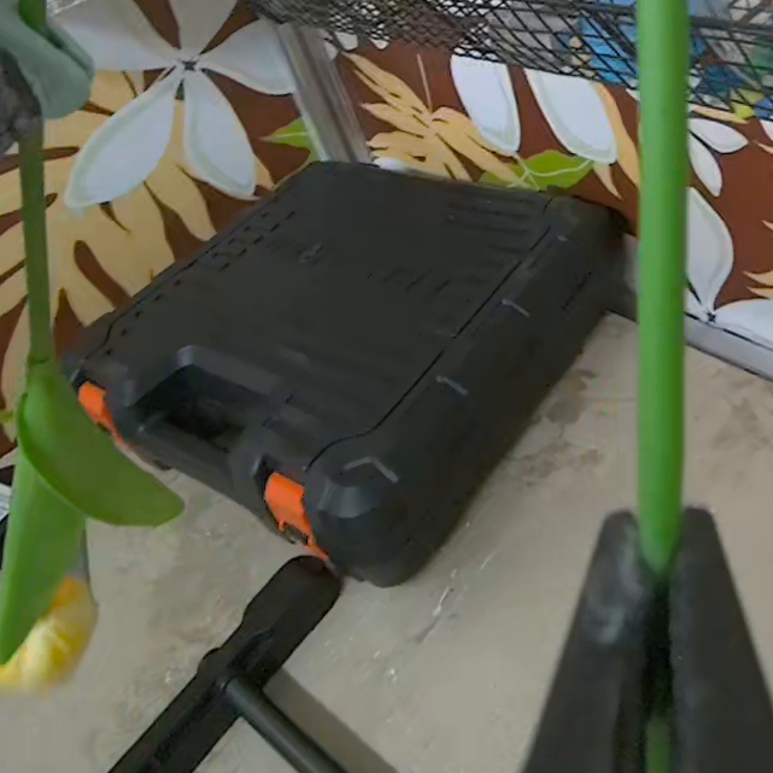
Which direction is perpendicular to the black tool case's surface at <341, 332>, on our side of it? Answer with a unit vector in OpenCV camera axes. x=-0.38, y=-0.70, z=-0.61
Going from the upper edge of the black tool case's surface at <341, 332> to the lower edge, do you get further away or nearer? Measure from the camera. nearer
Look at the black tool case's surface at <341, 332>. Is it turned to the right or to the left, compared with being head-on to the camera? left
